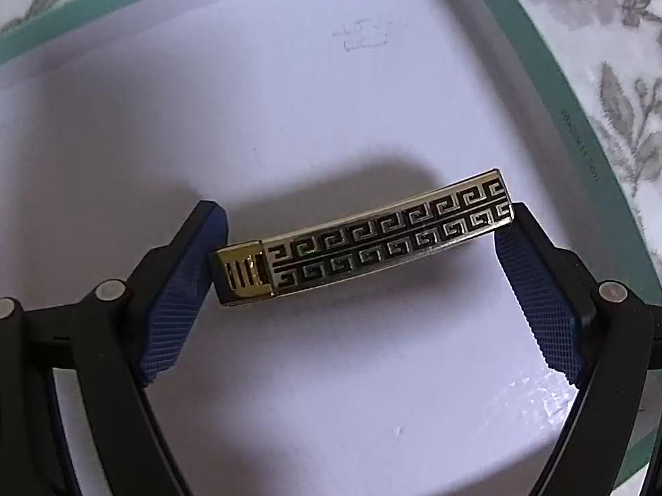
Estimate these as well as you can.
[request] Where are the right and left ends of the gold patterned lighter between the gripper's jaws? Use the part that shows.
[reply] (508, 194) and (213, 281)
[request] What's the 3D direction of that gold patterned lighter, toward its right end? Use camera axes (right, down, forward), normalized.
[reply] x=0.96, y=-0.28, z=-0.06
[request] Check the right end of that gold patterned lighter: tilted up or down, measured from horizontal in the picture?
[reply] up
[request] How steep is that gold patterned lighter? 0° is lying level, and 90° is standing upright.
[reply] 3 degrees
